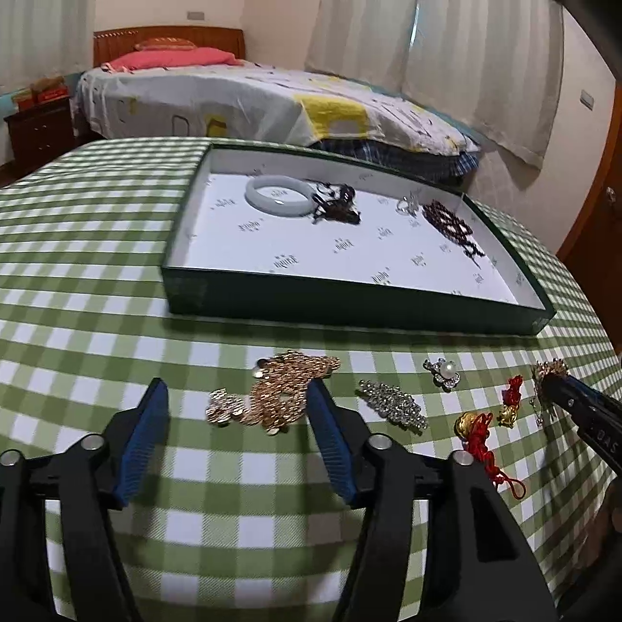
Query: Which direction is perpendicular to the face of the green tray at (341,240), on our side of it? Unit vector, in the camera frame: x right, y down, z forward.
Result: x=0.25, y=-0.64, z=-0.73
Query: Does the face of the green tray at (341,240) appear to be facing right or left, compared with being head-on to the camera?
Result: Right
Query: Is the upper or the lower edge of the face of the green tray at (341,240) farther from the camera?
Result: The upper edge
